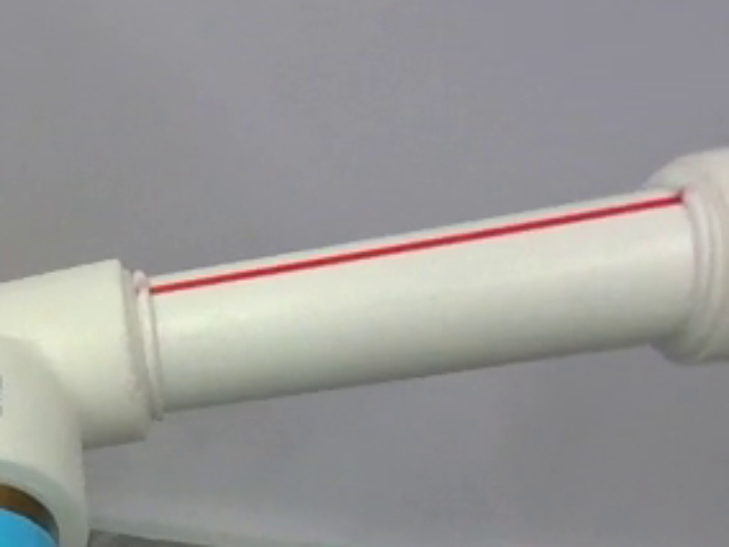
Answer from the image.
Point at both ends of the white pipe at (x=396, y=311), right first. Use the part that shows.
(x=694, y=258) and (x=157, y=352)
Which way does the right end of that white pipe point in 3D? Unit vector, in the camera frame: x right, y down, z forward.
[0.98, -0.13, 0.15]
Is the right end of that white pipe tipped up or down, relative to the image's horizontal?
up
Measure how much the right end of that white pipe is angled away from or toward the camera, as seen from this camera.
away from the camera by 11°
